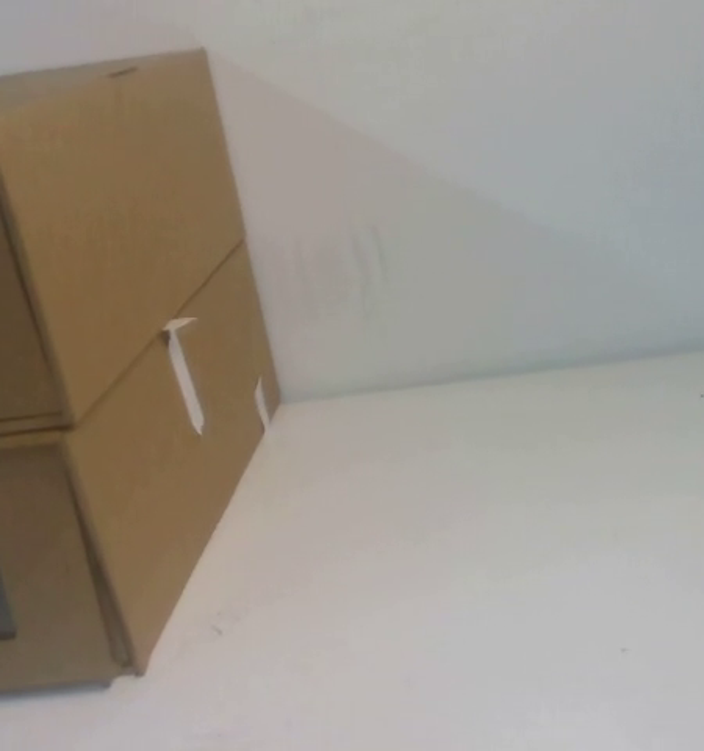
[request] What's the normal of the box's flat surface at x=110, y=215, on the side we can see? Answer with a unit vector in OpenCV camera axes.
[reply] [0.98, -0.07, -0.17]
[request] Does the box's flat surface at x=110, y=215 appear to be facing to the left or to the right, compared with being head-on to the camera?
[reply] to the right
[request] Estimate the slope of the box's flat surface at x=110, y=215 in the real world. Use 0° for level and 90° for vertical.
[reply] 87 degrees
